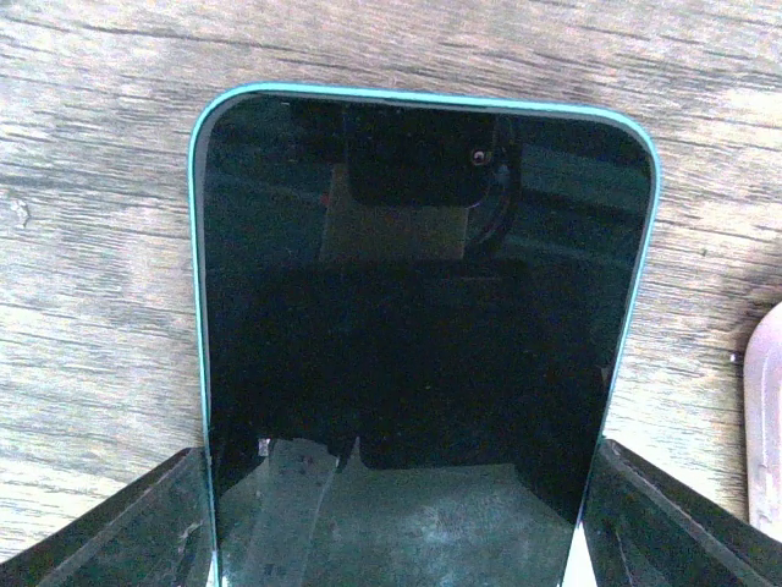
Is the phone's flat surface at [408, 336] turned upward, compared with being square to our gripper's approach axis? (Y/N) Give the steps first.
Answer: Normal (right, down, forward): (0.01, 0.26, -0.96)
Fingers: (0.01, -0.41, 0.91)
Result: Y
